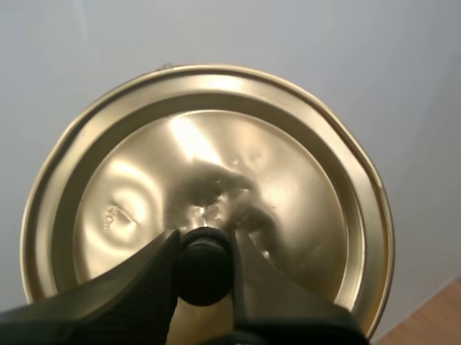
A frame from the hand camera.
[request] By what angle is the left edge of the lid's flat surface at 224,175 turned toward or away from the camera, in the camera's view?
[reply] 4° away from the camera
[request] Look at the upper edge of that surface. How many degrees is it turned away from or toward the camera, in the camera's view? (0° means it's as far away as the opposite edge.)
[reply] 2° toward the camera
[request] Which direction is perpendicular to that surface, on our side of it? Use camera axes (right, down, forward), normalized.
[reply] (-0.04, 0.03, -1.00)
